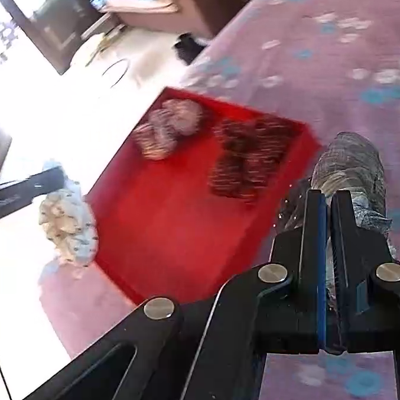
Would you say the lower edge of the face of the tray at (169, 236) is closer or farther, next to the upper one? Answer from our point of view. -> Closer
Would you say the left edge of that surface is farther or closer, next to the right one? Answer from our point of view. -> Farther
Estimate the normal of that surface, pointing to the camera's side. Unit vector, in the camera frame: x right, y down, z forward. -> (-0.54, -0.43, -0.72)
